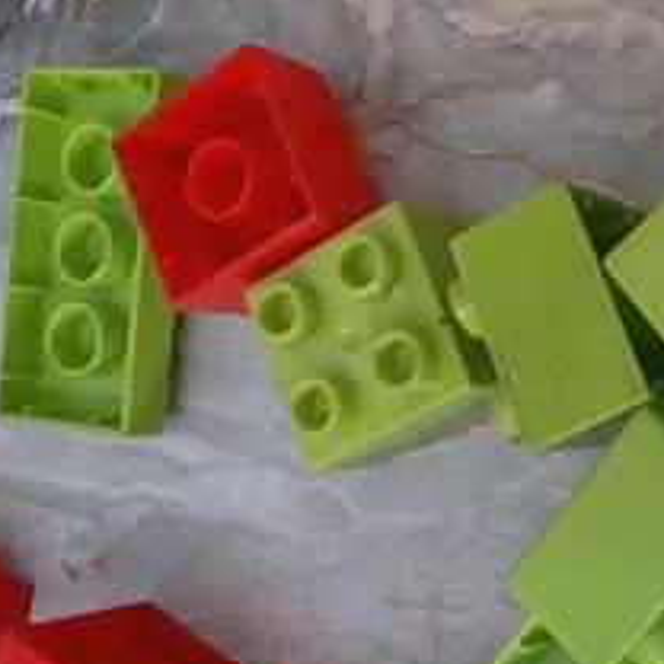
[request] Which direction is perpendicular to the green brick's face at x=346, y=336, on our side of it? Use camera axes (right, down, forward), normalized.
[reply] [-0.58, -0.06, -0.81]
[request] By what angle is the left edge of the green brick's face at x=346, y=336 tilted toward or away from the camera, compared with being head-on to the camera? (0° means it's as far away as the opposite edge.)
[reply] away by 35°
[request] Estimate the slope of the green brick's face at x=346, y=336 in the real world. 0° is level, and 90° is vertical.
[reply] 0°
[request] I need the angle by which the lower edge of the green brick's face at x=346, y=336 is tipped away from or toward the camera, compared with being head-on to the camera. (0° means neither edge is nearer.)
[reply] toward by 4°
